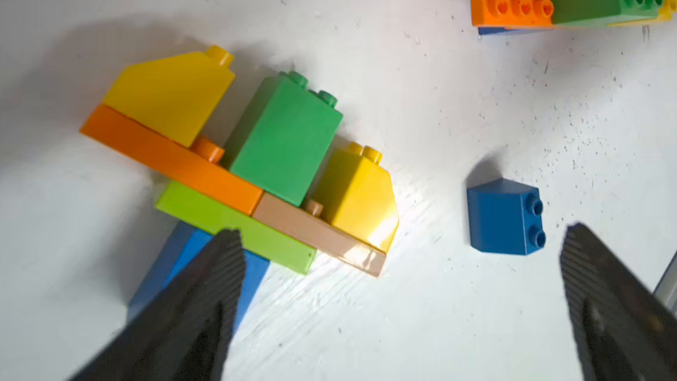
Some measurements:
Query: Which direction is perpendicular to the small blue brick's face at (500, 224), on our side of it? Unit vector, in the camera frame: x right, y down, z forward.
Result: (-0.70, 0.26, -0.66)
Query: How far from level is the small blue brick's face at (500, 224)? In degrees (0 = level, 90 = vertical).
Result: 68 deg
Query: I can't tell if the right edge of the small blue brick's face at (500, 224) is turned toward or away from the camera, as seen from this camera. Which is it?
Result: toward the camera
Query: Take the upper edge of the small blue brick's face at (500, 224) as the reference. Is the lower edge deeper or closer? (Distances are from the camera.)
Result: deeper
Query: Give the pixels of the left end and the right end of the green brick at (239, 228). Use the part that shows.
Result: (163, 192) and (312, 262)
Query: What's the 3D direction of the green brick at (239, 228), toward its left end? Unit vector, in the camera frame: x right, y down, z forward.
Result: (-0.81, -0.41, -0.43)
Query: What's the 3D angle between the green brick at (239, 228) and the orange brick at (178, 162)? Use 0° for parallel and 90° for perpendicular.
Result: 2 deg
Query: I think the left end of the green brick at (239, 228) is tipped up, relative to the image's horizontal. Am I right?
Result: yes
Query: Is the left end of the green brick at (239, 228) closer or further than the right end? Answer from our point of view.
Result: closer
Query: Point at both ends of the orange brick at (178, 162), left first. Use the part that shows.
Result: (90, 115) and (257, 203)
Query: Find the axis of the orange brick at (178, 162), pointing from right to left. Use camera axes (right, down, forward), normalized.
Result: (-0.79, -0.42, -0.45)
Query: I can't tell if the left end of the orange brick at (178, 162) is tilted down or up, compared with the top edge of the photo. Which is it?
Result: up
